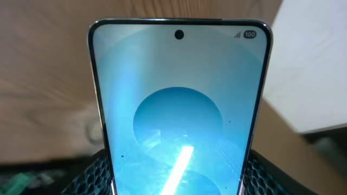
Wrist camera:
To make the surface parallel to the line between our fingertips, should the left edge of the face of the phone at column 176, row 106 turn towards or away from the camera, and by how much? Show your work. Normal (right, down, forward): x=-0.03, y=0.37, z=-0.93
Line between the fingertips: x=1.00, y=0.01, z=-0.01
Result: Turn it towards the camera by 1°
